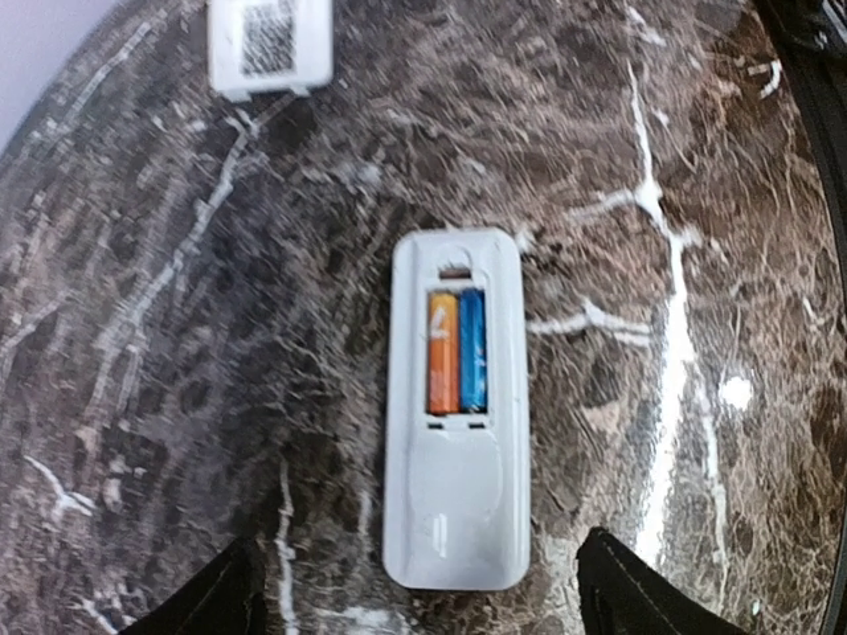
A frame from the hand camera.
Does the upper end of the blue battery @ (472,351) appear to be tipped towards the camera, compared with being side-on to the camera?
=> nope
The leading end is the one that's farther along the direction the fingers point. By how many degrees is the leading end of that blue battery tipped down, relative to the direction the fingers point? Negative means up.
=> -47
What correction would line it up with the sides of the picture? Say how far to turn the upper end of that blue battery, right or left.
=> turn it 2 degrees right
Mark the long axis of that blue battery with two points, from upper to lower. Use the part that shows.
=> (469,290) and (474,412)
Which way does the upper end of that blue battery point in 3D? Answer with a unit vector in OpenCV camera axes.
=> (-0.01, -0.94, 0.34)
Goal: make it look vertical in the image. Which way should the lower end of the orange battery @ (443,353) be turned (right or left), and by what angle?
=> turn it 1 degree left
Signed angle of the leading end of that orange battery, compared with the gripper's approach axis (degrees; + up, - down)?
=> 47
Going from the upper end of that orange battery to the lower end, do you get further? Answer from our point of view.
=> nope
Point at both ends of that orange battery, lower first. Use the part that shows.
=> (444,413) and (442,294)
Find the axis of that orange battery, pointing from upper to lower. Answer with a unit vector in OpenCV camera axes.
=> (0.01, 0.94, -0.34)
